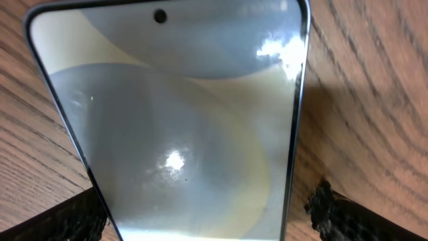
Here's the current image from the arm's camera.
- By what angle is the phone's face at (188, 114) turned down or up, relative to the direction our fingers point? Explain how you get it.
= Normal (right, down, forward): [0.00, 0.45, -0.90]
Fingers: [0.01, -0.44, 0.90]
Result: 0°
